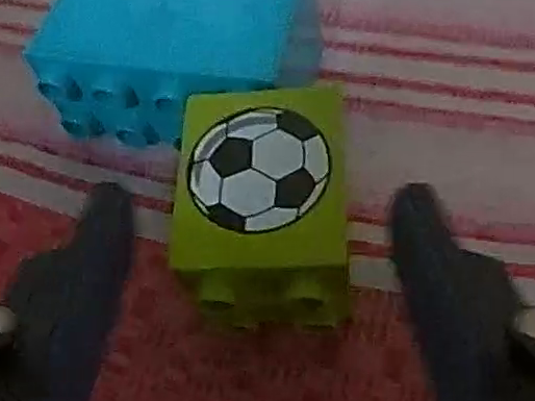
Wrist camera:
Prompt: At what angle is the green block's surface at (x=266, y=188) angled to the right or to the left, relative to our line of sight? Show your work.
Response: Normal (right, down, forward): (-0.14, -0.45, -0.88)
Result: 9° to the left

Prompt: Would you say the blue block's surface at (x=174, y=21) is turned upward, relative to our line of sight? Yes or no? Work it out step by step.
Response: Normal (right, down, forward): (-0.15, -0.45, -0.88)
Result: Yes

